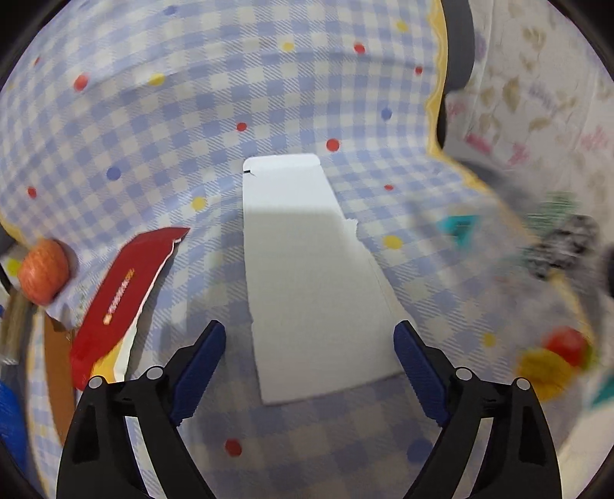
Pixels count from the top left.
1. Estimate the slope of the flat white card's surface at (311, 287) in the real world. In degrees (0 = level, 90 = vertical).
2 degrees
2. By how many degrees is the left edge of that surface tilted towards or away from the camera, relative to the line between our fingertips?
2 degrees towards
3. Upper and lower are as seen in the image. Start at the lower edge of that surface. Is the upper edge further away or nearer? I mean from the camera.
Further away
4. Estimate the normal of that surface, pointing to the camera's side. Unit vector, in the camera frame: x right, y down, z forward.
(0.04, -0.64, -0.77)
